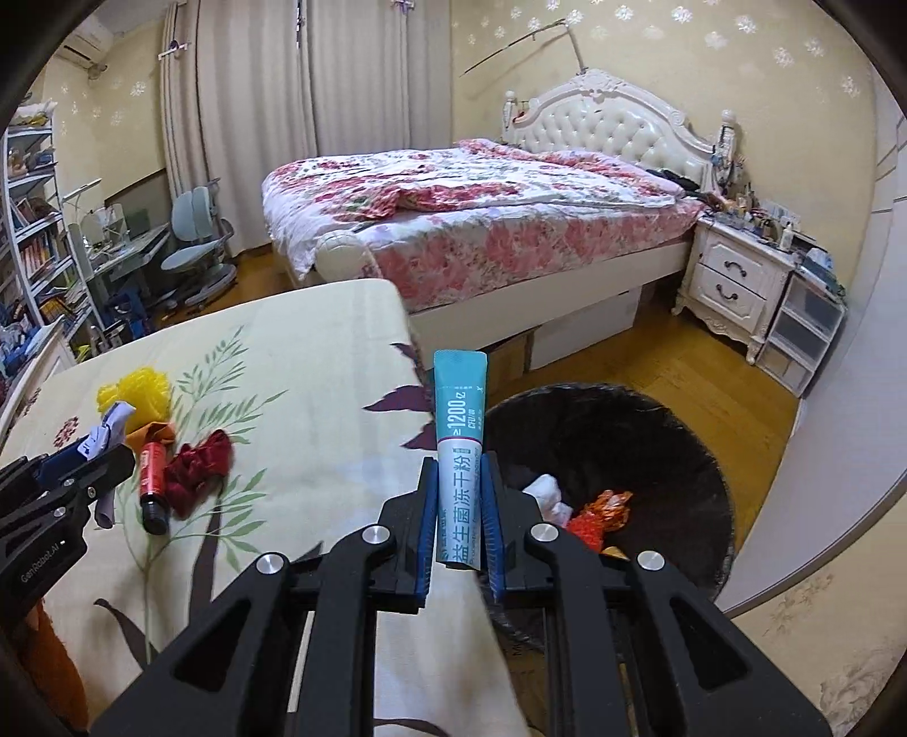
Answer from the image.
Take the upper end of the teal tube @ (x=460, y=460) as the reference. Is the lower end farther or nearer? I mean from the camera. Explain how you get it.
Ends: lower (x=458, y=570); upper (x=461, y=350)
Axis, upper to lower (right, down, forward): x=-0.02, y=0.76, z=-0.65
Result: nearer
